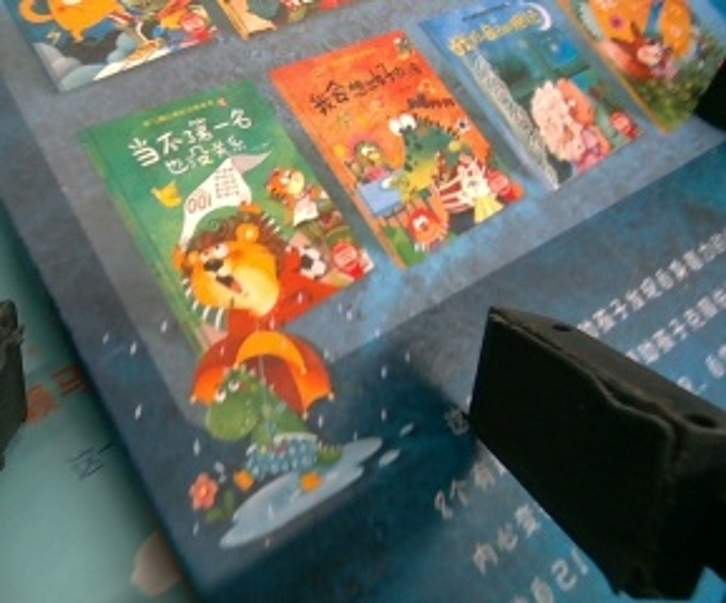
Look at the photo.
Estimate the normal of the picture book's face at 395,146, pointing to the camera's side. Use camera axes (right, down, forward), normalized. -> (0.45, -0.32, -0.83)
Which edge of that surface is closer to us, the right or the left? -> left
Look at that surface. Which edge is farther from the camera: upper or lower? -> upper
